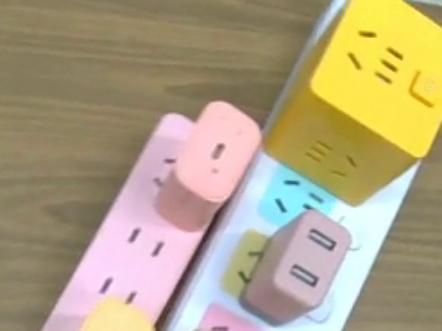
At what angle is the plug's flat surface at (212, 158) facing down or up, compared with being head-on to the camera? 23° up.
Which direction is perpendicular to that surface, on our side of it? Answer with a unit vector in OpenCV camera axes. [0.23, -0.37, -0.90]
